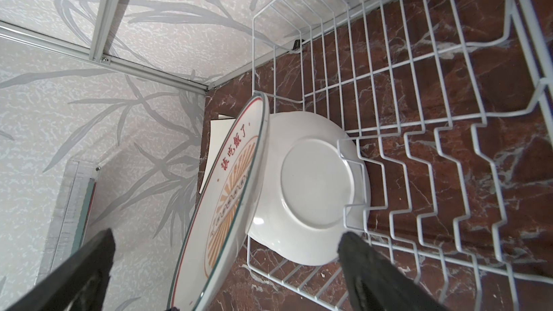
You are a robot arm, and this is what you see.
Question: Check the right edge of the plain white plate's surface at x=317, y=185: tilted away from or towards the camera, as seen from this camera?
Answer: Away.

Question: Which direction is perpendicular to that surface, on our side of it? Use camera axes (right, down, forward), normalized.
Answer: x=0.38, y=-0.12, z=-0.92

